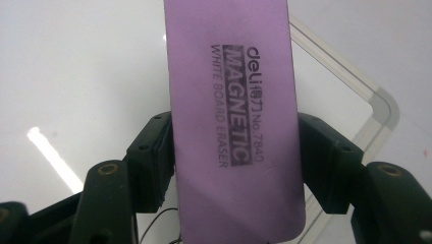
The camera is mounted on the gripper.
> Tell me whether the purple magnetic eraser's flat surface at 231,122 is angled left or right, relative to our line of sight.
right
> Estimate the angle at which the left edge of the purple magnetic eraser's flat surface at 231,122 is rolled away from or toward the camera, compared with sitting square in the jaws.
toward the camera by 5 deg
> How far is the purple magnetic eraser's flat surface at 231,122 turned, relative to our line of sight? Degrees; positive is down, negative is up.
1
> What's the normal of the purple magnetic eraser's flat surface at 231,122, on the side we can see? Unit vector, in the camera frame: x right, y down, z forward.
[0.10, 0.02, -0.99]
